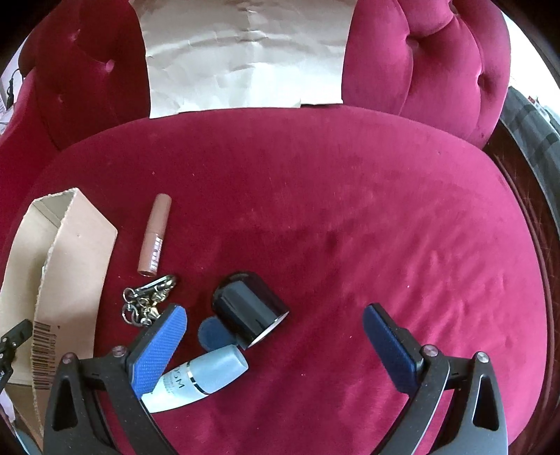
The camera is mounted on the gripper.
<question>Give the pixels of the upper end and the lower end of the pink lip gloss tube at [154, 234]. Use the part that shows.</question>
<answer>[165, 194] and [146, 276]</answer>
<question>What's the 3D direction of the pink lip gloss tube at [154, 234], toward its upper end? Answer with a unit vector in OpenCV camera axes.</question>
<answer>x=-0.03, y=-0.87, z=0.49</answer>
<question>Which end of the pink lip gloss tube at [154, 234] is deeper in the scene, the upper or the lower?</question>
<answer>the upper end</answer>
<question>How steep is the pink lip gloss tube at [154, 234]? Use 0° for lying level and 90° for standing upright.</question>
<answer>0 deg</answer>
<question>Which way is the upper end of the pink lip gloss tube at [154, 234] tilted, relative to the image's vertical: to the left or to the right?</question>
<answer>to the right</answer>
